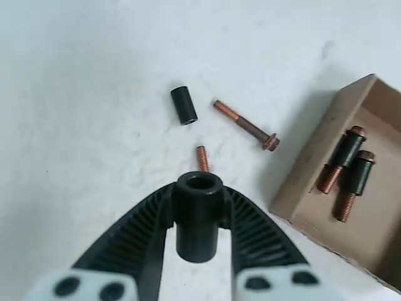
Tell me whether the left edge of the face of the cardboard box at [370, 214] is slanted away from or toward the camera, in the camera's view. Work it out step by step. Normal (right, down, forward): (0.10, -0.06, -0.99)
Result: toward
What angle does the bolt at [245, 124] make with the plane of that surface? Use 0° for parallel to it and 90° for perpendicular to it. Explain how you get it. Ends: right [276, 147]; left [214, 102]
Axis, left to right (right, down, forward): (0.81, 0.58, -0.03)
Other normal: (0.10, -0.06, -0.99)
Result: 5°
